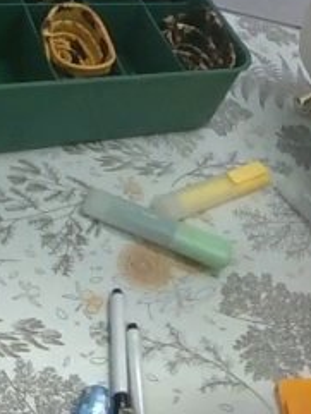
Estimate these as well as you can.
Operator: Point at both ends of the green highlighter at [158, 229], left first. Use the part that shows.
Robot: [85, 199] and [231, 259]
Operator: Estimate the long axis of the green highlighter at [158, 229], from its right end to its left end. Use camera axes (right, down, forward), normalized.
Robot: [-0.93, -0.37, 0.03]
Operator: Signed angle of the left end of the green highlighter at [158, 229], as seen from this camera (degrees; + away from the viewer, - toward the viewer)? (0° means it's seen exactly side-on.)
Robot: 1
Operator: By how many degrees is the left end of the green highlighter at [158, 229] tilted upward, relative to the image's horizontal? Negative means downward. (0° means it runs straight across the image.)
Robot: 22
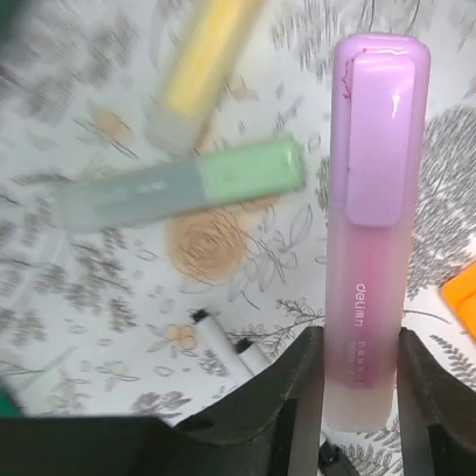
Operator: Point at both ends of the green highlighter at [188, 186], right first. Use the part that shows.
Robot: [304, 161] and [54, 215]
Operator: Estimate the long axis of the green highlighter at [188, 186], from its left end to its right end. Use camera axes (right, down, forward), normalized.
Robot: [0.91, -0.19, -0.36]
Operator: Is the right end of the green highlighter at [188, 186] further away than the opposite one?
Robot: no
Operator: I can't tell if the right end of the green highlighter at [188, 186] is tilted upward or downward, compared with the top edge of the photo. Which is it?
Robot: up
